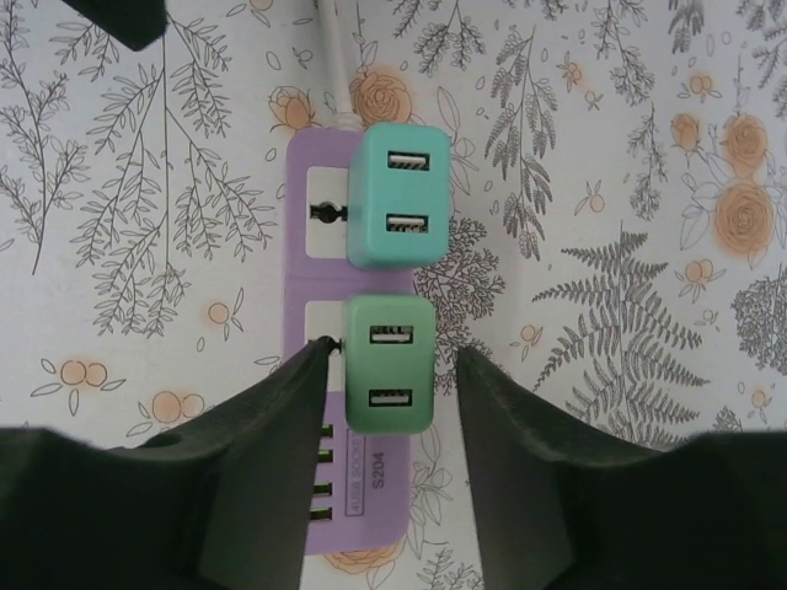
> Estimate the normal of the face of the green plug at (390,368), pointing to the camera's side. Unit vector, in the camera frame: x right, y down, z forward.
x=0.15, y=0.01, z=-0.99
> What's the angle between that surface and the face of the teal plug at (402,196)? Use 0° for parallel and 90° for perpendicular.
3 degrees
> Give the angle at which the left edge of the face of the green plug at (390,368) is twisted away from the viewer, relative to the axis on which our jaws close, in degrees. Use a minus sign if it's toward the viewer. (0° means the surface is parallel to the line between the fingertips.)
-9
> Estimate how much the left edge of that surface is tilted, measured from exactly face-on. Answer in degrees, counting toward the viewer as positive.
8
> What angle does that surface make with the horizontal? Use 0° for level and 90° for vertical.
4 degrees
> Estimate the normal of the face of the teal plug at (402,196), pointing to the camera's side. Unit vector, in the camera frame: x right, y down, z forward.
x=0.21, y=0.00, z=-0.98
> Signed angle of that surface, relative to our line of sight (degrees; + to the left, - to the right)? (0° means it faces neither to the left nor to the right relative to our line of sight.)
-13
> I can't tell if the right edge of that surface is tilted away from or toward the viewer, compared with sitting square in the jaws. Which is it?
away from the viewer
